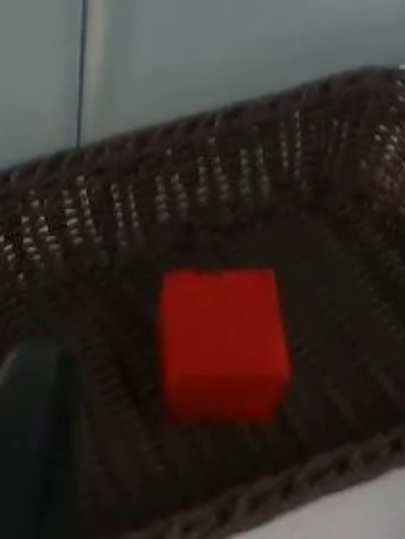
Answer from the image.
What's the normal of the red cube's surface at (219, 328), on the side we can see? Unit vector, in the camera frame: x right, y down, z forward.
[0.10, -0.52, -0.85]
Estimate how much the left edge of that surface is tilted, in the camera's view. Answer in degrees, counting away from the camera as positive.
-7
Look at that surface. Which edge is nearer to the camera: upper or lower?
Lower
